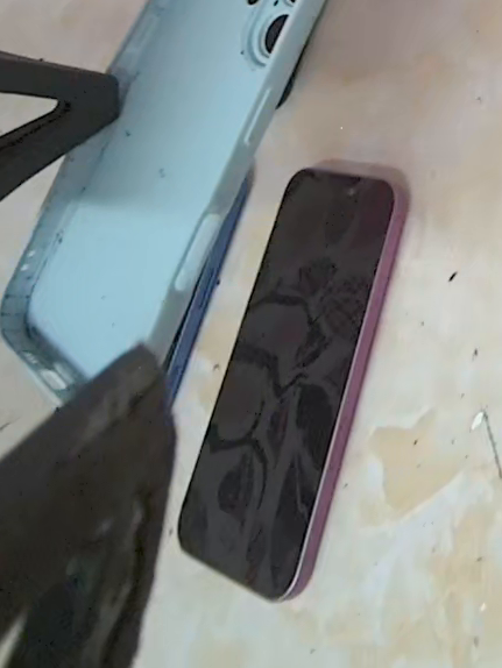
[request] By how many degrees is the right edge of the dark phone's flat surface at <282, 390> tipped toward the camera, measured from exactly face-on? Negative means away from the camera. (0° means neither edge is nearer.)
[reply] 44
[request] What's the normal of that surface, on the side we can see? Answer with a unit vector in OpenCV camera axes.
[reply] [-0.72, -0.16, -0.68]
